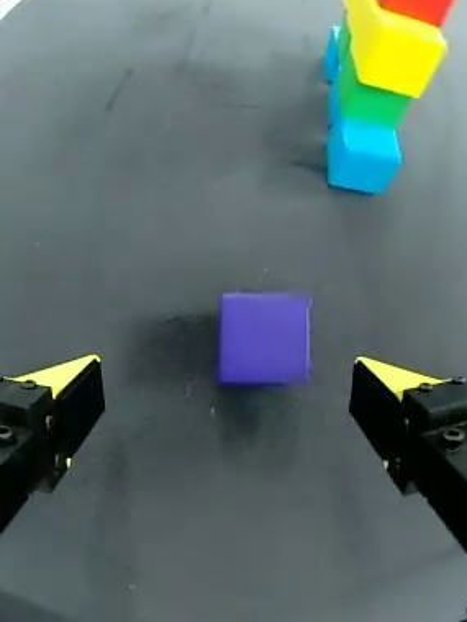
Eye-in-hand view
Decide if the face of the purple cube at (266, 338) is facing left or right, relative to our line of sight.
Right.
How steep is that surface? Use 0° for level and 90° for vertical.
1°.
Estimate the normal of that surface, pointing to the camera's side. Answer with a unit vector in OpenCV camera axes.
[0.07, -0.19, -0.98]
